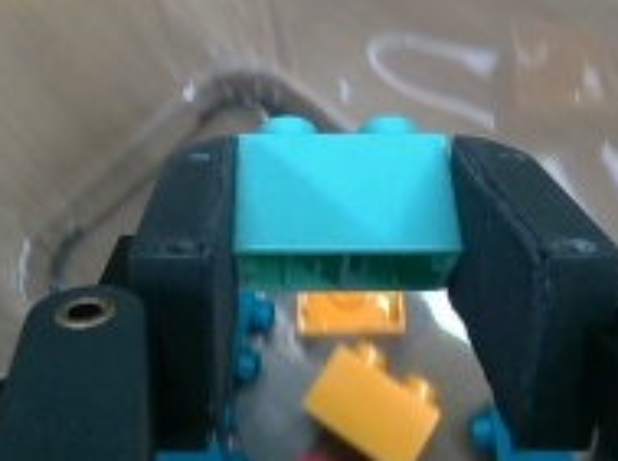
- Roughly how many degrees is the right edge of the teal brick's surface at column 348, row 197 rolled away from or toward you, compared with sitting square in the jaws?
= away by 2 degrees
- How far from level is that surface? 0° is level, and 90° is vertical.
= 14 degrees
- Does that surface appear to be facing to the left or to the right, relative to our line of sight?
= right
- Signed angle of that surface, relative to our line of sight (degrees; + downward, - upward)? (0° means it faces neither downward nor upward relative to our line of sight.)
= -31
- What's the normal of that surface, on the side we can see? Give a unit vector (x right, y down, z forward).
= (0.08, -0.47, -0.88)
